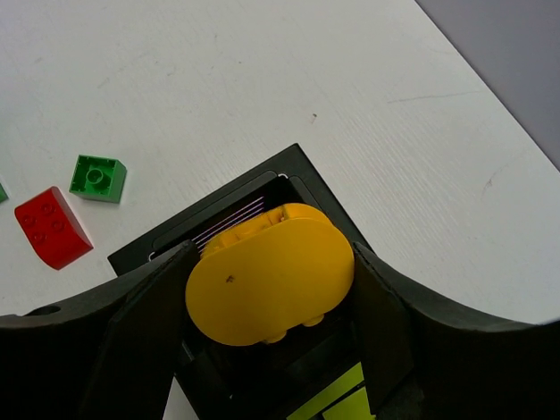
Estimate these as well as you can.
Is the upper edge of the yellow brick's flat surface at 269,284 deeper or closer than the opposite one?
closer

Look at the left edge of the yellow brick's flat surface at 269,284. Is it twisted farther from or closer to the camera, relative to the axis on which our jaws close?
closer

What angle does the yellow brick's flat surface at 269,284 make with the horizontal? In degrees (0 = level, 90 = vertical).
27°

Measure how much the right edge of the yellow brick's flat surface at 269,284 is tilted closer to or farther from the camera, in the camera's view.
7° farther

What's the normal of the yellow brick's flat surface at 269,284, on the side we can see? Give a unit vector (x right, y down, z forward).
(0.14, 0.23, -0.96)

